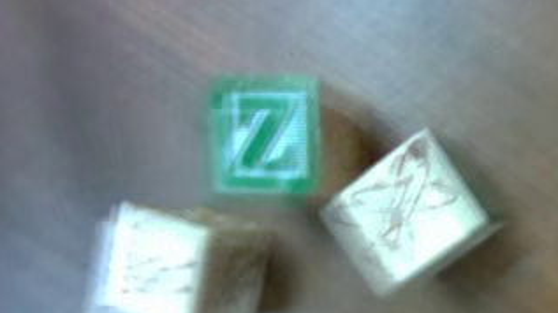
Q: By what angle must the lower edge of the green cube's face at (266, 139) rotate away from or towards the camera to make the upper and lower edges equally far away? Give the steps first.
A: Normal (right, down, forward): [-0.52, -0.09, -0.85]
Result: Turn it 8 degrees away from the camera.
